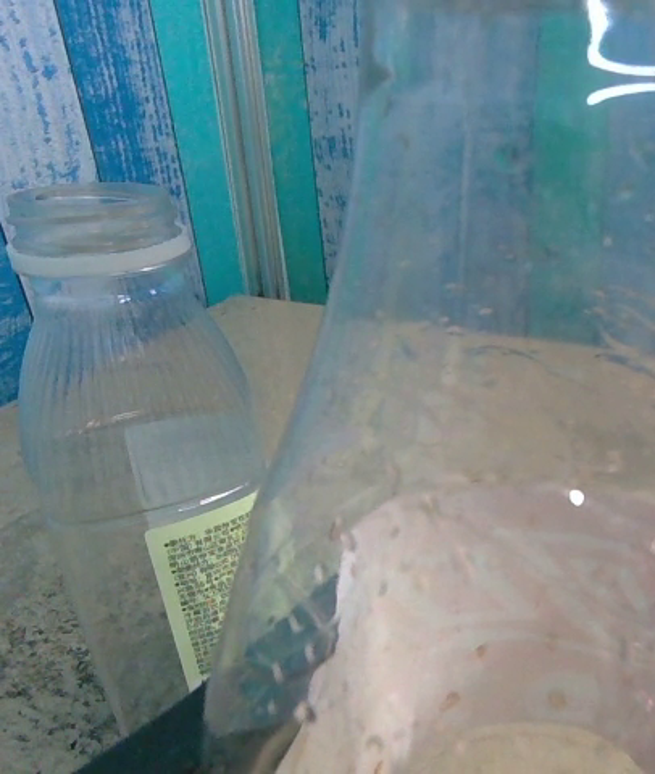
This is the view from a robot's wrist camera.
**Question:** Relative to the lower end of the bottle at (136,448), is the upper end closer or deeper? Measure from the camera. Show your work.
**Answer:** Ends: upper (110,182); lower (166,720)
Axis, lower to upper (right, down, forward): [-0.01, -0.96, -0.29]
Result: closer

